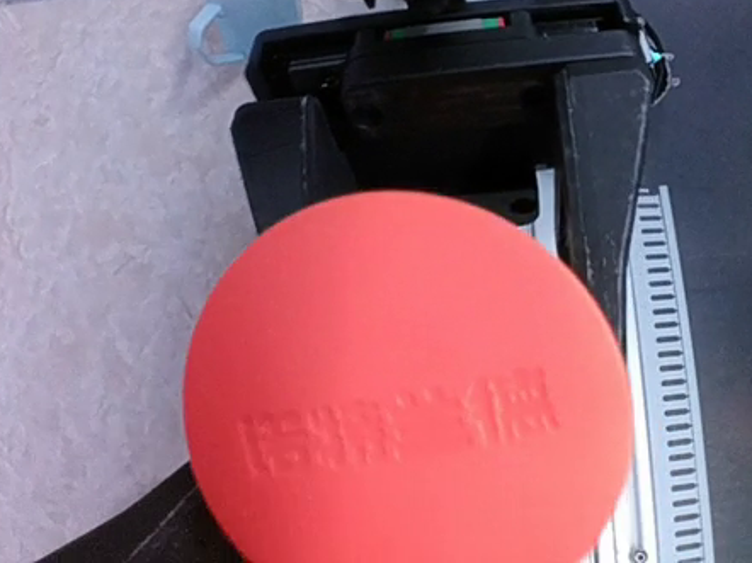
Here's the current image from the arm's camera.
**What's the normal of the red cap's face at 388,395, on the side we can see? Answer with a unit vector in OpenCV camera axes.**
(-0.27, -0.13, -0.95)

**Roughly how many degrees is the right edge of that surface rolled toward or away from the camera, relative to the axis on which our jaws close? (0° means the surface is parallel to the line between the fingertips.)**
Toward by 2 degrees.

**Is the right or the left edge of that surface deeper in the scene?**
Left.

